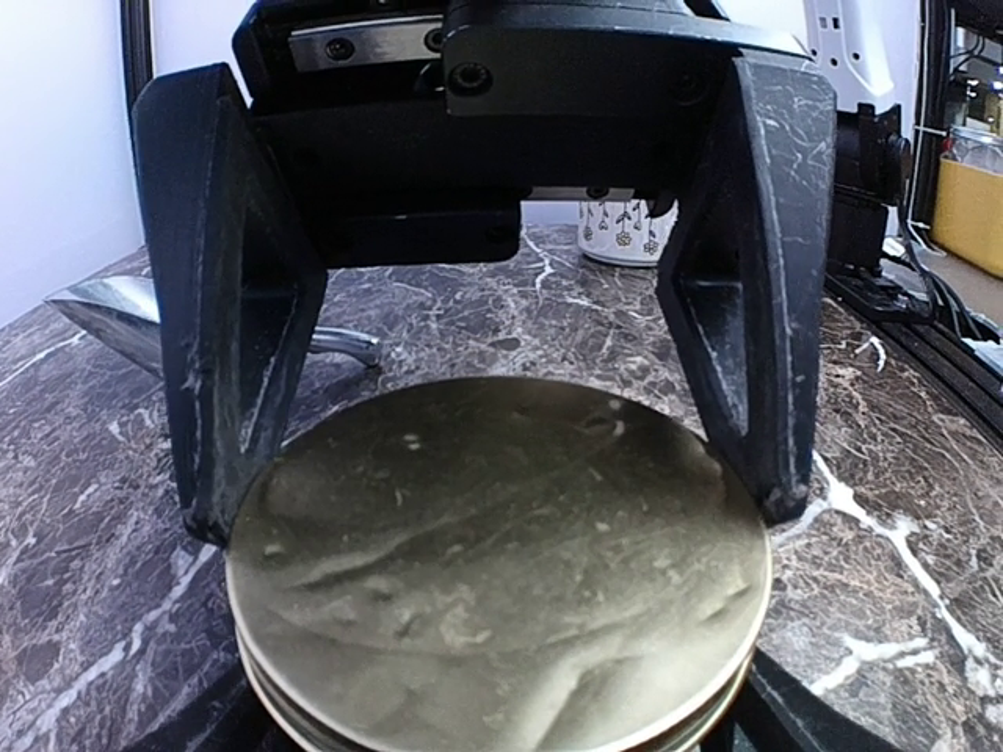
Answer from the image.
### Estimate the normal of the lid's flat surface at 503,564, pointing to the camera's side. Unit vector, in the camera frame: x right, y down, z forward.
x=0.01, y=-0.86, z=-0.50

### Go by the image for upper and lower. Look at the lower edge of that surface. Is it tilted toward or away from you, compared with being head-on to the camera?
toward

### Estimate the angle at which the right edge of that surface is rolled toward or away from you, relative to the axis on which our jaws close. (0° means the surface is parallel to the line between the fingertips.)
1° away

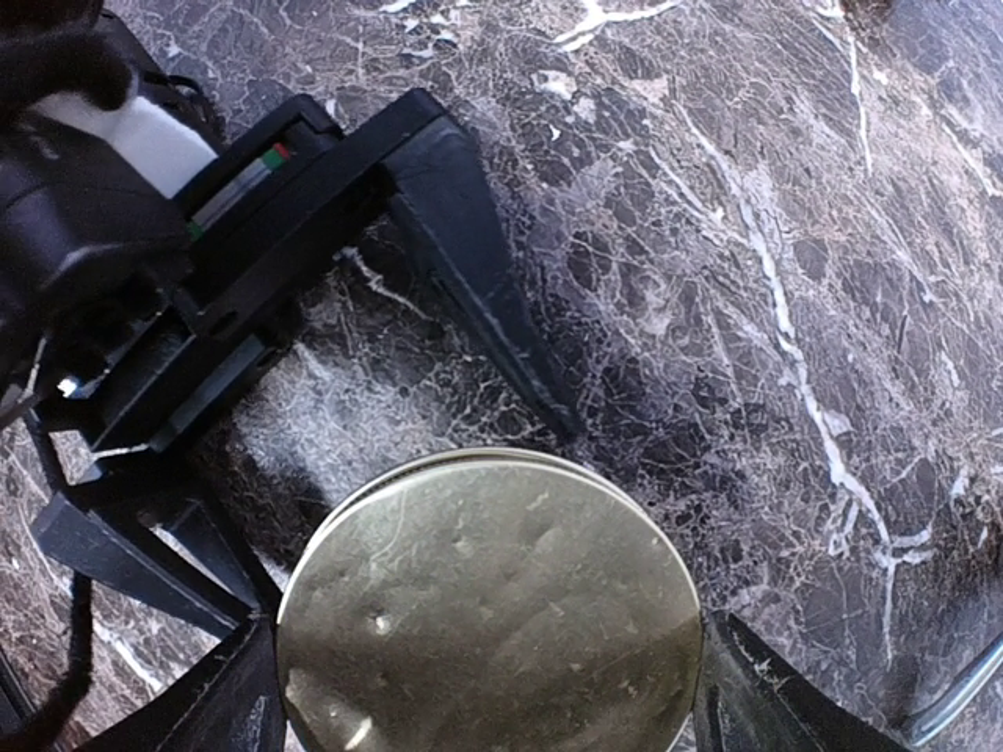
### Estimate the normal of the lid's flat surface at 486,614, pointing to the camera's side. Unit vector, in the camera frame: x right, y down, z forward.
x=0.04, y=-0.12, z=-0.99

